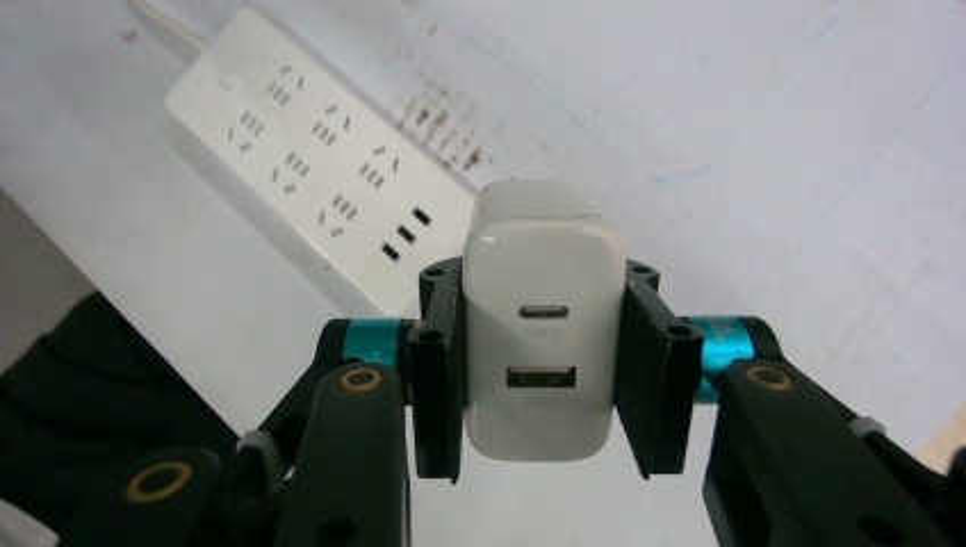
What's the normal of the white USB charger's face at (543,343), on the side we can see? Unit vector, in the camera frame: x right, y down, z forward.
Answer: (-0.01, 0.29, -0.96)
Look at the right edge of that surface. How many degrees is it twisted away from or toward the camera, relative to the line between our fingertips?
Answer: toward the camera by 1°
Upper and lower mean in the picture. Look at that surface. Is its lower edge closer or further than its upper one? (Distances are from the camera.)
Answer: further
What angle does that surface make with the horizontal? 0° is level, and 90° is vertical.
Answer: 22°
